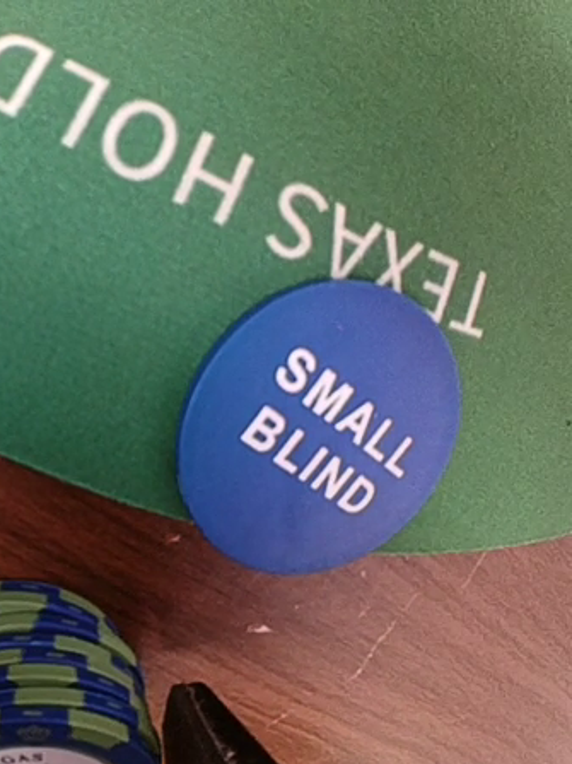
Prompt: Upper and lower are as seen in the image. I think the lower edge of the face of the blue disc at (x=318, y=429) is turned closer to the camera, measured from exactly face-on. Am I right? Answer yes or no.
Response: no

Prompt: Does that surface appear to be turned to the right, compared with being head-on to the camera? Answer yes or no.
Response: yes

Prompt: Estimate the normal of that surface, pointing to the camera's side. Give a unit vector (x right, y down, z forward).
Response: x=0.36, y=0.32, z=-0.88

